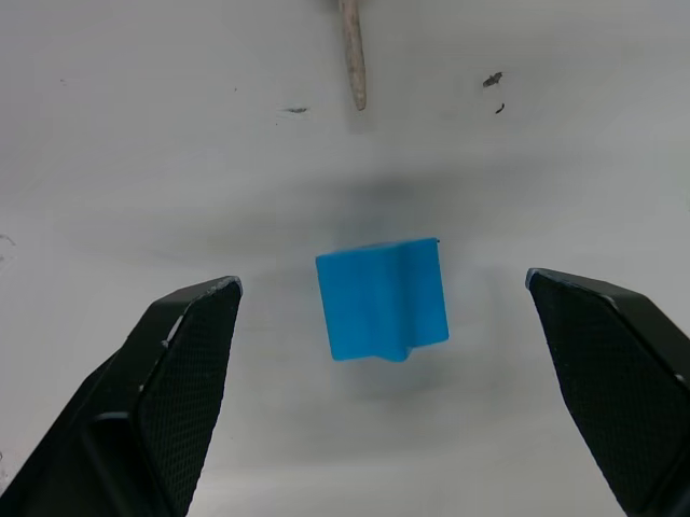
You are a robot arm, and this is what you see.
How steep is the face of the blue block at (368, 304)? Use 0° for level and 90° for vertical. 7 degrees
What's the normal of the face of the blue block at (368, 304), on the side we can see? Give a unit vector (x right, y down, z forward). x=-0.01, y=0.07, z=-1.00
